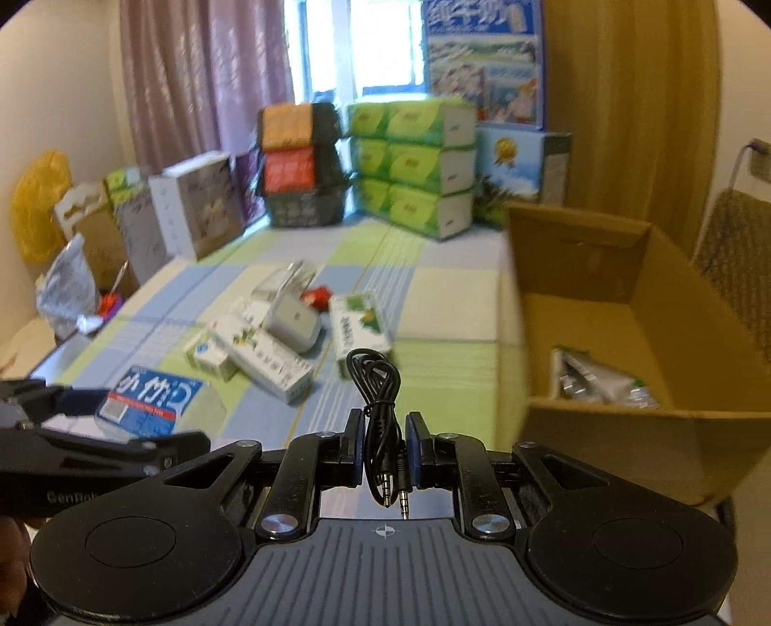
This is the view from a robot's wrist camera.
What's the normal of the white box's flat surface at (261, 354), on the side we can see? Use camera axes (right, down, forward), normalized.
x=0.17, y=-0.72, z=-0.68
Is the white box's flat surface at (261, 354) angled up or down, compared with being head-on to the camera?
up
